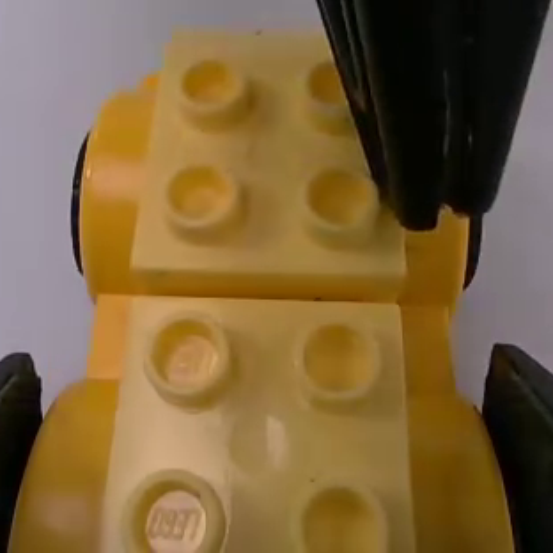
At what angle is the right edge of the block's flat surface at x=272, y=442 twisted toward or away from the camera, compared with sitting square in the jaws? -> 0°
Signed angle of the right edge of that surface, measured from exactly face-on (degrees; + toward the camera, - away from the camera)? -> 0
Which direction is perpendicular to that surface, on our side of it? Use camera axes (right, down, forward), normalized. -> x=0.00, y=-0.34, z=-0.94
